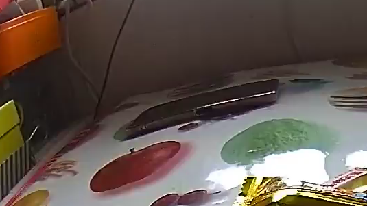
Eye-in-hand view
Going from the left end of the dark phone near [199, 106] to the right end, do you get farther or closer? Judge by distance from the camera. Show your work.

Ends: right [279, 90]; left [121, 129]
Axis, left to right (right, down, forward): [0.94, -0.20, -0.29]
Result: Closer

